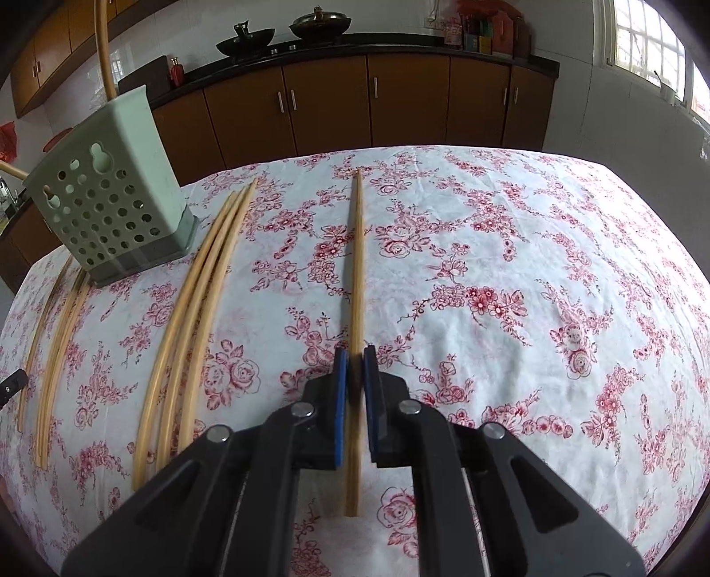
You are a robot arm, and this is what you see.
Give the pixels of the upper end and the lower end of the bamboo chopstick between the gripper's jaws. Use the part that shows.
(360, 169) and (351, 516)
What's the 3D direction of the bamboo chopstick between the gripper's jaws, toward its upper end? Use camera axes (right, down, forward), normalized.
(0.02, -0.76, 0.65)
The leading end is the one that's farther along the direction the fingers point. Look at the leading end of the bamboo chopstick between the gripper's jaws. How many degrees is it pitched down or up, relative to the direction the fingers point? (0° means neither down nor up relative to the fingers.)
35° up
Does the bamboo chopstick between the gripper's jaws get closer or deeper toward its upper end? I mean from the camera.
Deeper
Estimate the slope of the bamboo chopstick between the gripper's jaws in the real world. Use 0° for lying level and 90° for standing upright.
1°
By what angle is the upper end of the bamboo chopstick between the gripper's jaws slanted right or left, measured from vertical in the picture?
1° right
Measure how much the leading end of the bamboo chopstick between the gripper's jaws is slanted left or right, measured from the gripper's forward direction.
2° right
